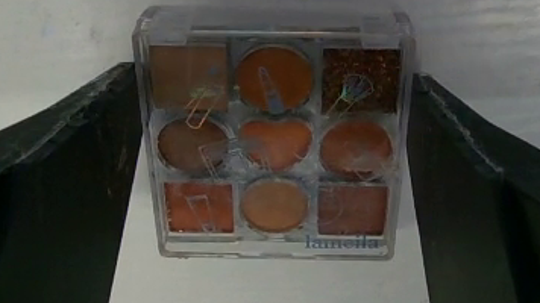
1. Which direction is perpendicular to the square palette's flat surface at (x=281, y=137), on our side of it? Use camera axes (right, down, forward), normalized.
[-0.09, 0.54, -0.84]
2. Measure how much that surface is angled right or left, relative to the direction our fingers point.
3° left
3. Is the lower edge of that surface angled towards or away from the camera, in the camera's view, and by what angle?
31° away
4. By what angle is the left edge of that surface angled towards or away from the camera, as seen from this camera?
5° away
